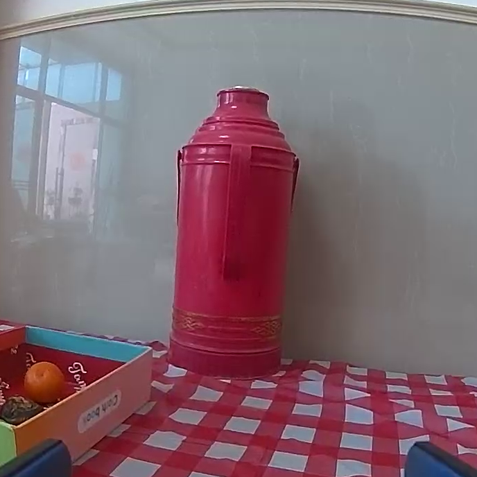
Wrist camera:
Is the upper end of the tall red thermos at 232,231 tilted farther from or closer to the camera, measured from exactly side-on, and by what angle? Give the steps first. Ends: upper 243,87; lower 223,376
Axis, lower to upper (right, down, forward): [0.07, -1.00, -0.04]
Result: Closer by 2 deg
